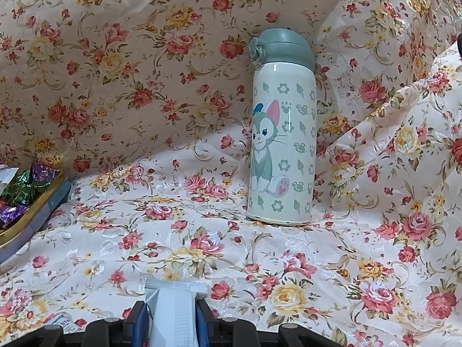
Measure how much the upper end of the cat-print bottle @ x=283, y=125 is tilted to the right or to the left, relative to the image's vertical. Right by 1°.
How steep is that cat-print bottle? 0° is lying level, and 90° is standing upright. 68°.
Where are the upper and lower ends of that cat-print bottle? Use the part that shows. x=280, y=28 and x=277, y=224
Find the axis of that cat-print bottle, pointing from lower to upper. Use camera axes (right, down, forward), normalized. (0.06, -1.00, -0.01)
